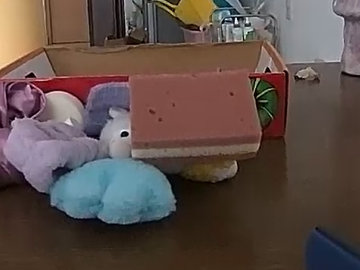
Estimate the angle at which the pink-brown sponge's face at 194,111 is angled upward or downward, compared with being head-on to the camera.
Up by 40 degrees.
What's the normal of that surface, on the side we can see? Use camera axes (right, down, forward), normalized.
x=-0.03, y=-0.61, z=-0.79
